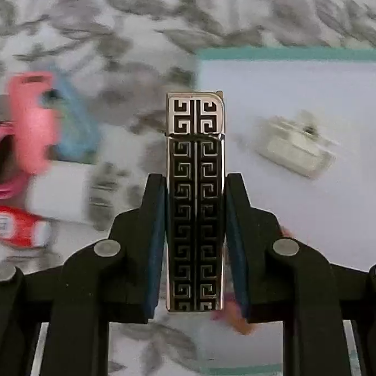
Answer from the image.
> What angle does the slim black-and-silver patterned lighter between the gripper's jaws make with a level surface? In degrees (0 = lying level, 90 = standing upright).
16 degrees
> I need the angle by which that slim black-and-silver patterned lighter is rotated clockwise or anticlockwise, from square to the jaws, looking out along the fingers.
Anticlockwise by 1 degree
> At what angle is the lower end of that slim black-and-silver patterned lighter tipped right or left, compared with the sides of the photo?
Right by 1 degree
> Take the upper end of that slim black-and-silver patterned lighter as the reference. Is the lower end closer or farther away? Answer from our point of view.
Farther away
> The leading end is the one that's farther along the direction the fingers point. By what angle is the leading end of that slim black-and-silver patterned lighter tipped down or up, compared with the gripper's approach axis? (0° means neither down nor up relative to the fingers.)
Up by 64 degrees
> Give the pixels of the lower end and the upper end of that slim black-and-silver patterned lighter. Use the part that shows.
(x=197, y=312) and (x=194, y=91)
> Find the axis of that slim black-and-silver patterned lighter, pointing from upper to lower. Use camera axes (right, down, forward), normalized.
[0.01, 1.00, 0.09]
